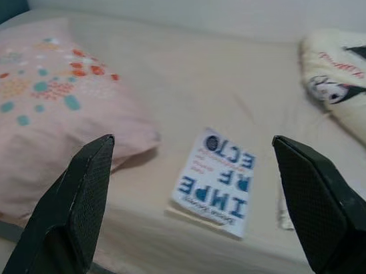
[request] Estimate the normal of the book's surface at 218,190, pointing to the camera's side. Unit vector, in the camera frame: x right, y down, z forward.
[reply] (0.21, -0.64, -0.74)
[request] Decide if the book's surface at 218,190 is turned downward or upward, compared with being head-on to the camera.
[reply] Up
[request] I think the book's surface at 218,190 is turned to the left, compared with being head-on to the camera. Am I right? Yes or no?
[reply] No
